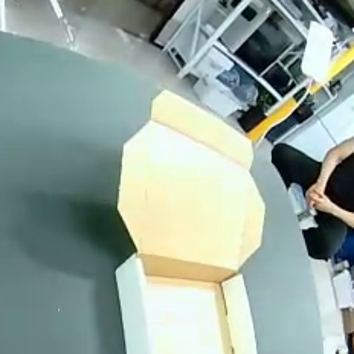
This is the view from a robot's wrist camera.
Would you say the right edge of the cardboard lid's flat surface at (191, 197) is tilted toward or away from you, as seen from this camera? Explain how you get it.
Normal (right, down, forward): (0.71, 0.02, -0.71)
Result: Away.
